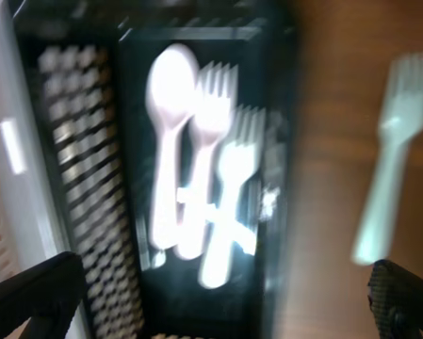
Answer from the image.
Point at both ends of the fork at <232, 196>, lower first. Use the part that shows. <210, 289> and <253, 107>
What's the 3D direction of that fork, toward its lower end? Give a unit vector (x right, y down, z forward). [-0.18, 0.90, 0.40]
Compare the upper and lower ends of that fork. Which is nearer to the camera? upper
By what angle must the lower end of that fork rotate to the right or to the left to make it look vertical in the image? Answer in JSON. {"turn": "right", "degrees": 13}
